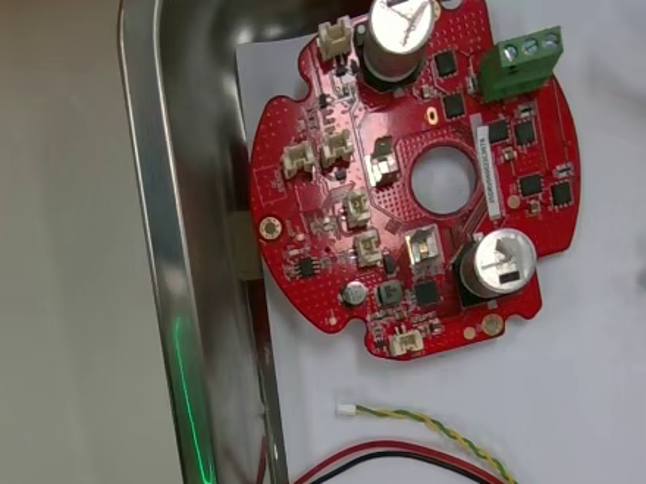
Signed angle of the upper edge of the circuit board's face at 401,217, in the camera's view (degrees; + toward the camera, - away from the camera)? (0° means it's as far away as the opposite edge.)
-13
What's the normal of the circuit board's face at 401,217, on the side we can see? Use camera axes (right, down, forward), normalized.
x=0.05, y=-0.19, z=-0.98
